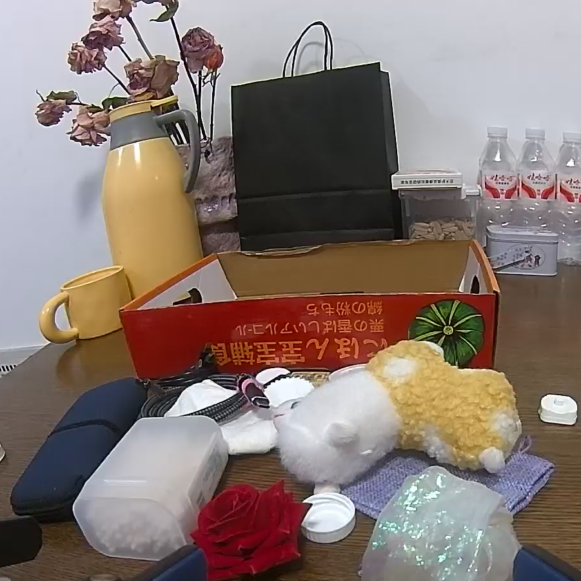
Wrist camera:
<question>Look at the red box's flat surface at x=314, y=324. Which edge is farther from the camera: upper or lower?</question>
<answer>lower</answer>
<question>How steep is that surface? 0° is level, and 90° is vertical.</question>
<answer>88 degrees</answer>
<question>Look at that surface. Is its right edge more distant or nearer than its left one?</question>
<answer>nearer</answer>
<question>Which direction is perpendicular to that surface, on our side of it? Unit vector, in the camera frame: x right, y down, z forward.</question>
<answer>(-0.26, 0.32, -0.91)</answer>
